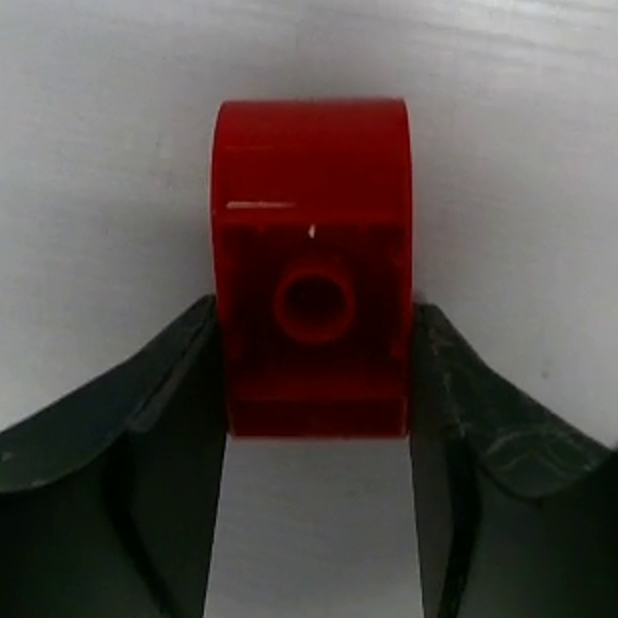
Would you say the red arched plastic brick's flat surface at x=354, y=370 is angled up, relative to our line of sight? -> no
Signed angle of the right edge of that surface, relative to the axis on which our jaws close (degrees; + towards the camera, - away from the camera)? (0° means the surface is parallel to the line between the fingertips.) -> -1
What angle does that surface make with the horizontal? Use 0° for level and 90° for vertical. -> 2°
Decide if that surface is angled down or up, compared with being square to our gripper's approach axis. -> up
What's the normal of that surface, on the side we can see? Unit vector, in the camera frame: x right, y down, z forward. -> [-0.04, 0.39, -0.92]
